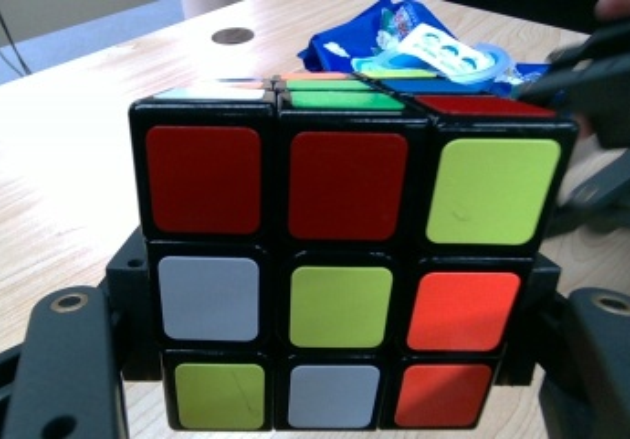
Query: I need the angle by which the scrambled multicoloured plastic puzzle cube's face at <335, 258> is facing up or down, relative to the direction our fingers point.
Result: Down by 5 degrees.
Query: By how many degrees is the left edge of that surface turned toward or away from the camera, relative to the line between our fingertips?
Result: Away by 2 degrees.
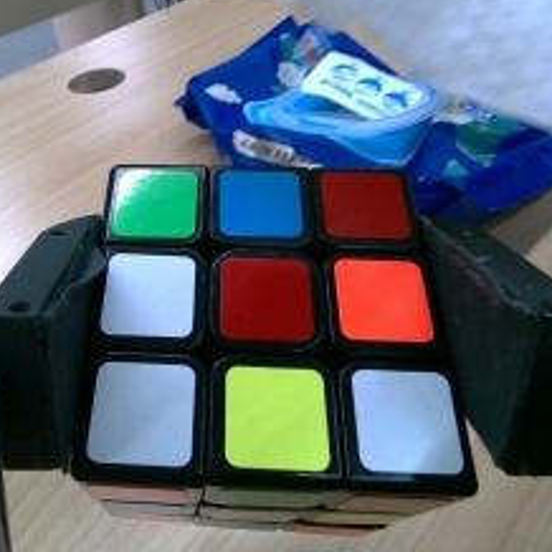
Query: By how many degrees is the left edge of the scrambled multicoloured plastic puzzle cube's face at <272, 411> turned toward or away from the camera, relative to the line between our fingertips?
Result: Away by 1 degree.
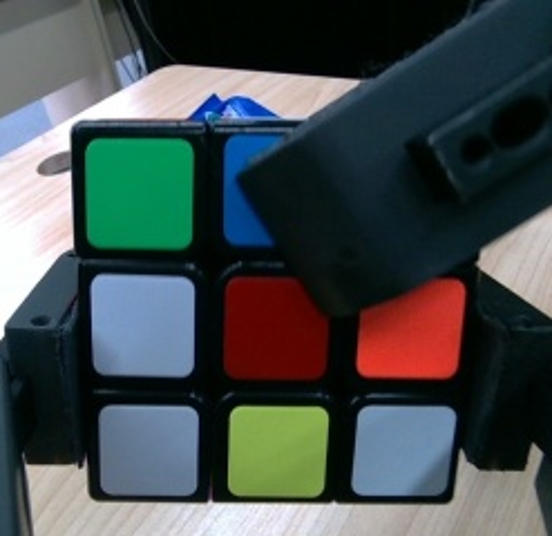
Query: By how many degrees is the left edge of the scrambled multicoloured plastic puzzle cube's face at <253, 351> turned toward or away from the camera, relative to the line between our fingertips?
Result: Away by 3 degrees.
